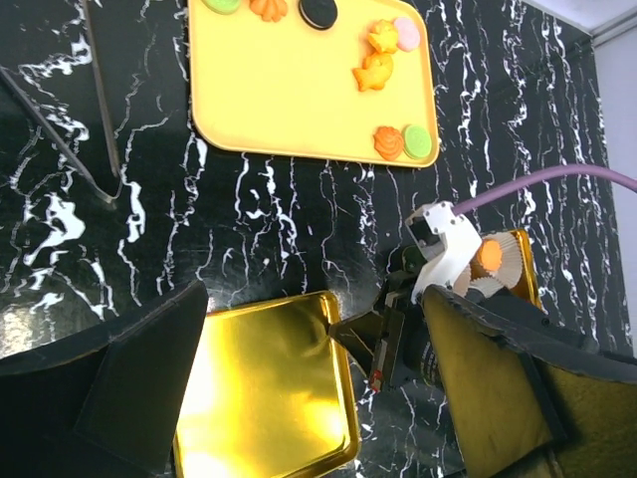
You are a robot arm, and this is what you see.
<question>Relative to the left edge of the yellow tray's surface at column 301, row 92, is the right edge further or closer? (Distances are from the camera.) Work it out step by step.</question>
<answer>Normal (right, down, forward): [0.46, -0.12, -0.88]
Result: further</answer>
